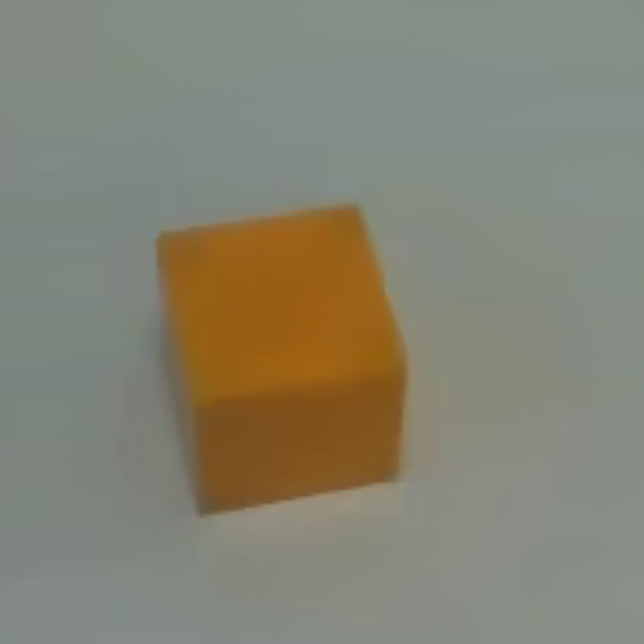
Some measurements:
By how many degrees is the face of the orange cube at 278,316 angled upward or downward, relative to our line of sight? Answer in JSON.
{"direction": "up", "degrees": 37}
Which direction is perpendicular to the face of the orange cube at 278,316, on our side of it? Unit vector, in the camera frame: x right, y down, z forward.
(-0.01, -0.60, -0.80)
